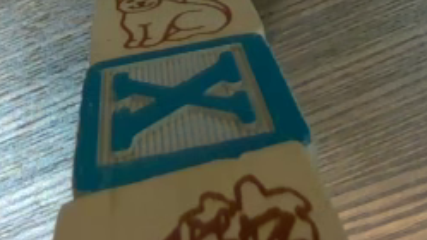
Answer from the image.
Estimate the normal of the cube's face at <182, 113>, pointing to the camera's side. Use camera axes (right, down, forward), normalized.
(-0.16, -0.79, -0.59)
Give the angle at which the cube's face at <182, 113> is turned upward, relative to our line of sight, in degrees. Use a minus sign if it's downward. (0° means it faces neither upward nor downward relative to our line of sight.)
54
